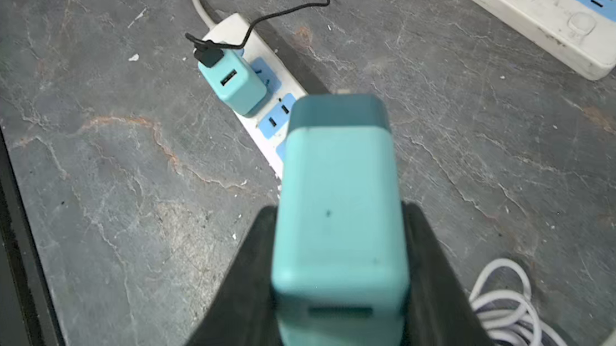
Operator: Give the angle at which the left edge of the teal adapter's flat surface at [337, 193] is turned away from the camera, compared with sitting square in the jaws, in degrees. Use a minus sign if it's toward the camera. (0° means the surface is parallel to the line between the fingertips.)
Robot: 3
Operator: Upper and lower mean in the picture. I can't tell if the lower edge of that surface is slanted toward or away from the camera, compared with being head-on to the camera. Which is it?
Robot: toward the camera
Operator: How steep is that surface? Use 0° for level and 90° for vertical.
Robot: 25 degrees
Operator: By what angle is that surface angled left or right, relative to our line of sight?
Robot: 3 degrees left
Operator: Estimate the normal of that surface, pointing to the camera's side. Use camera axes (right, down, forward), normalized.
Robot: x=-0.10, y=-0.51, z=-0.85
